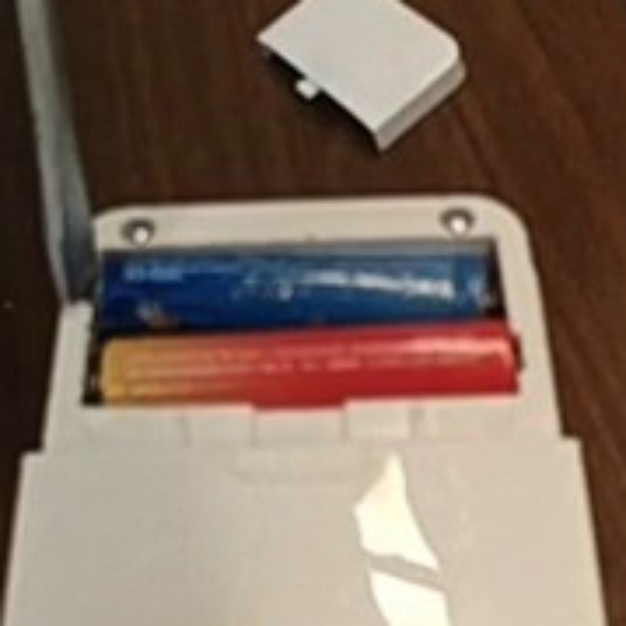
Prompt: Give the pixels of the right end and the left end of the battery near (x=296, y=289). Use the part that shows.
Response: (x=498, y=286) and (x=95, y=294)

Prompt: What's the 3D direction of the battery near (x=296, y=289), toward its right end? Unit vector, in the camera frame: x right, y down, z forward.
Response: (1.00, -0.02, 0.04)

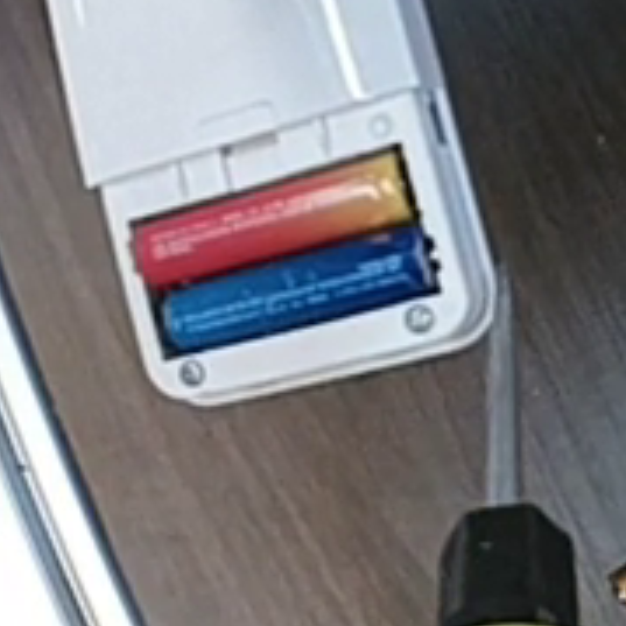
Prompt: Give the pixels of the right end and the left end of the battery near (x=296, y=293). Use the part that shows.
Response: (x=431, y=259) and (x=160, y=325)

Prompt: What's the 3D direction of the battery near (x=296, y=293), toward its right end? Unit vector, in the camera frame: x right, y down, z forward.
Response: (0.89, -0.22, -0.39)

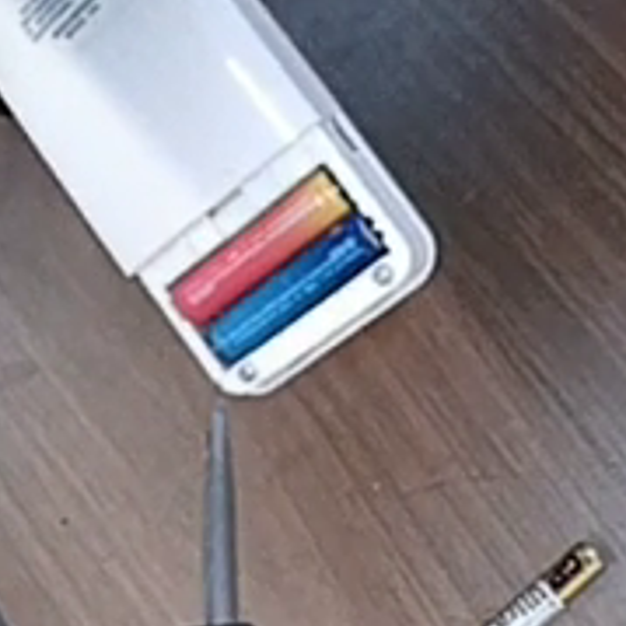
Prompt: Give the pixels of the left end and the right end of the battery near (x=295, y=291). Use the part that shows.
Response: (x=214, y=352) and (x=375, y=230)

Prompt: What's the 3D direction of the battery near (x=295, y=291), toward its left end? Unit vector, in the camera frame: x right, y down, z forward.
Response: (-0.73, 0.54, 0.41)

